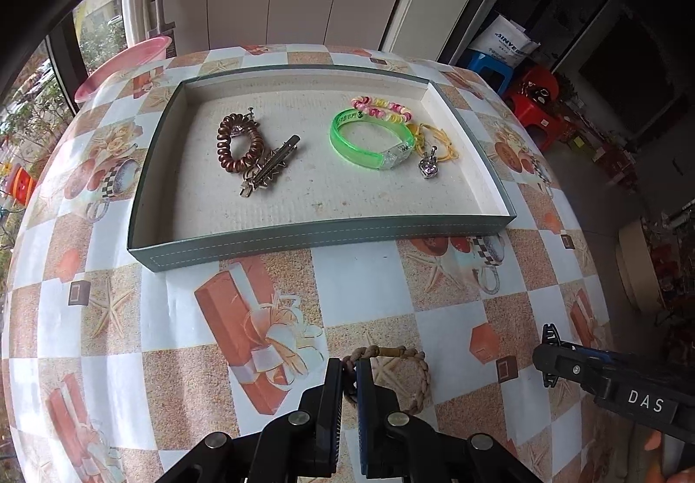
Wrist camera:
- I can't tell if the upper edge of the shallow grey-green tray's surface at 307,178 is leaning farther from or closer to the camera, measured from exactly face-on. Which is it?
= Farther from the camera.
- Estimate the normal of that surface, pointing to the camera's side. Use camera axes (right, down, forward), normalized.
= (0.19, -0.46, -0.87)
